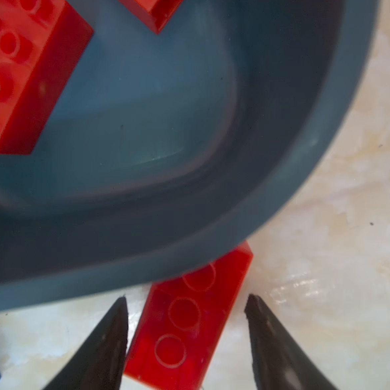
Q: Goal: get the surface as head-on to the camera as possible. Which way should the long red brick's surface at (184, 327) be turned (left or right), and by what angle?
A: Turn it 7° right.
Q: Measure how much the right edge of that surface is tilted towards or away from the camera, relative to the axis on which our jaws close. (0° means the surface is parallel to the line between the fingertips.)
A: 6° towards.
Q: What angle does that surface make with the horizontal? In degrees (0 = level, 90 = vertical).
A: 4°.
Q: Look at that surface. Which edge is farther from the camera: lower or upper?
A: Lower.
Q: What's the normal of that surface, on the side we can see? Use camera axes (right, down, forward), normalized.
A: [-0.06, 0.08, -0.99]
